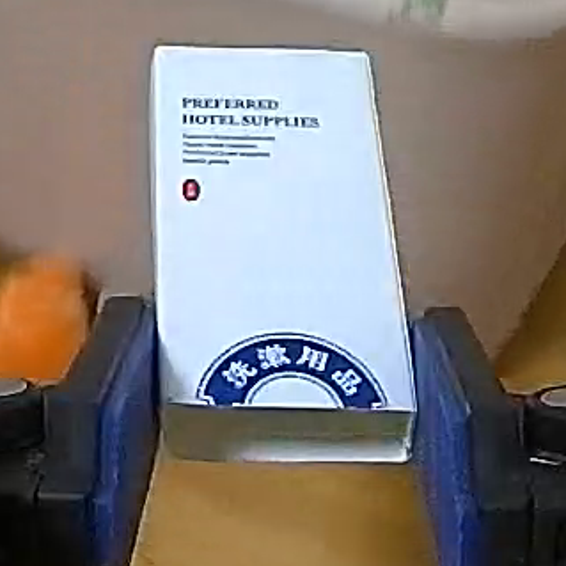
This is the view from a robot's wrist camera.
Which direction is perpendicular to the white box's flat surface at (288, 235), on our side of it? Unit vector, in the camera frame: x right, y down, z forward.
[0.04, -0.59, -0.81]
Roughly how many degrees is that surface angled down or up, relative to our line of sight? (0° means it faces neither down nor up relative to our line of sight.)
38 degrees up
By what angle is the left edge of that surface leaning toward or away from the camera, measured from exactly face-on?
3 degrees toward the camera
